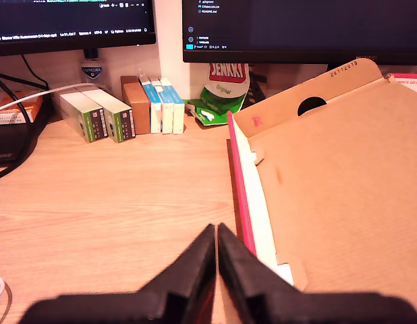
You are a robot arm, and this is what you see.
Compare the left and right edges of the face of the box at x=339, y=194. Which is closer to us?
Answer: The right edge
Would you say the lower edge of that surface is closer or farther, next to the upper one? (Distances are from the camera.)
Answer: Closer
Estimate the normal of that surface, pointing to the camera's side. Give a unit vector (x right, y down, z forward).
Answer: x=-0.44, y=-0.78, z=-0.46
